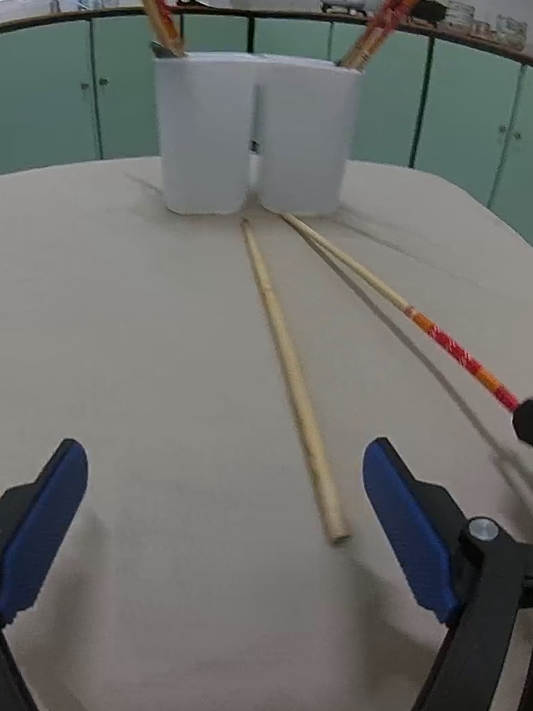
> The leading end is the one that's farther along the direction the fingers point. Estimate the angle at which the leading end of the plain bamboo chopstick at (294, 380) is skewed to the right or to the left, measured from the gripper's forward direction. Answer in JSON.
{"direction": "left", "degrees": 6}
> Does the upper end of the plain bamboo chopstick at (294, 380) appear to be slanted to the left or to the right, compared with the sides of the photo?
Left
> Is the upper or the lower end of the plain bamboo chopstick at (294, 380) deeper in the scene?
The upper end
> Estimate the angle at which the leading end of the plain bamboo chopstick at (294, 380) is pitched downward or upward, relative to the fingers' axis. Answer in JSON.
{"direction": "up", "degrees": 26}
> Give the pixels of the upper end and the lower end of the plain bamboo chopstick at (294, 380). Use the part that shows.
(243, 219) and (339, 543)
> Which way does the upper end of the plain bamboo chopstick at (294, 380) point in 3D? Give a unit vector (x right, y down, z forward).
(-0.18, -0.69, 0.70)
